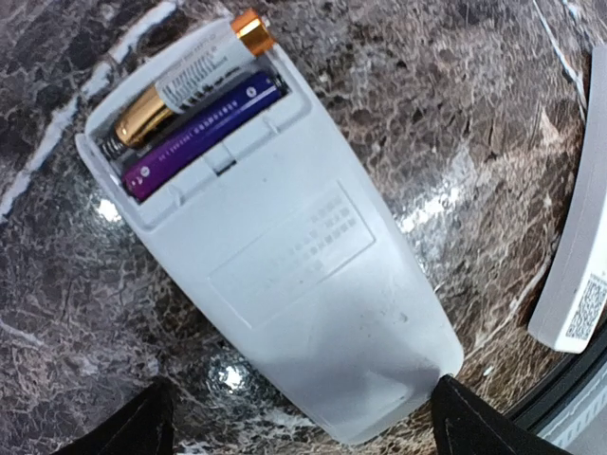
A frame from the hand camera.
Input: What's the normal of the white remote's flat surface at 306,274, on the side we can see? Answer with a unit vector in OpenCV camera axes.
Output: [0.17, 0.18, -0.97]
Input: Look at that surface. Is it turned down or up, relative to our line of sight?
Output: Down
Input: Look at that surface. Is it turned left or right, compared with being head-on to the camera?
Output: Right
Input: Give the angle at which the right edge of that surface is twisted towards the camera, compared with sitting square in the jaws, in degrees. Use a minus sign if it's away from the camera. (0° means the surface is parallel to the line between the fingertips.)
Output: -9
